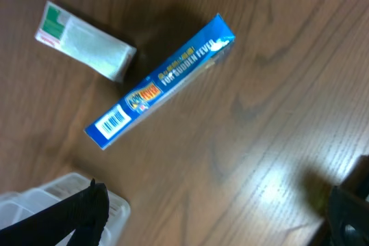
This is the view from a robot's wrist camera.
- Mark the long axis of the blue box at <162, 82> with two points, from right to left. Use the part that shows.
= <229, 28> and <93, 140>
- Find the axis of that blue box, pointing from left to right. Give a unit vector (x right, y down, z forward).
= (0.76, -0.58, -0.30)
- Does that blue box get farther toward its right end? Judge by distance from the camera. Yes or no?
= No
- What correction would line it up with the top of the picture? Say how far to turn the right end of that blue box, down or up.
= Turn it 39° down
